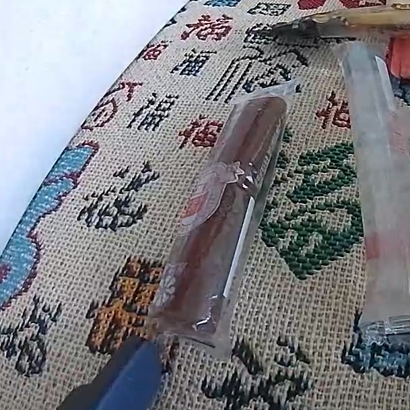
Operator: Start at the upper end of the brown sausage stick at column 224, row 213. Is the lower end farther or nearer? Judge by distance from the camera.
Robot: Nearer
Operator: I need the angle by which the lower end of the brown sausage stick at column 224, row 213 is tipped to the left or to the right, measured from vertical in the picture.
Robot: Left by 20 degrees
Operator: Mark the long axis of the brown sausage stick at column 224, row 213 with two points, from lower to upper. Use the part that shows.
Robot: column 180, row 349 and column 276, row 81
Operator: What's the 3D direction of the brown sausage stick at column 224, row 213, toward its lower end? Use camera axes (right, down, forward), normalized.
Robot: (-0.31, 0.76, -0.57)
